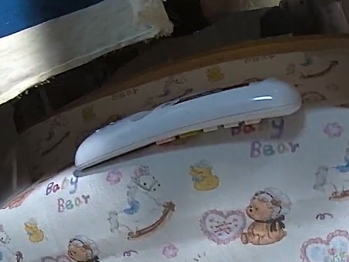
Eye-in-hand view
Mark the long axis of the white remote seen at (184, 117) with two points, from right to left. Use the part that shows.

(300, 94) and (73, 158)

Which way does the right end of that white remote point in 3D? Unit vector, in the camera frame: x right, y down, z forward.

x=0.89, y=-0.24, z=-0.38

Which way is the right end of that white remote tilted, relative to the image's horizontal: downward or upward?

upward

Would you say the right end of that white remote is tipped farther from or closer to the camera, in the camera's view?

closer to the camera

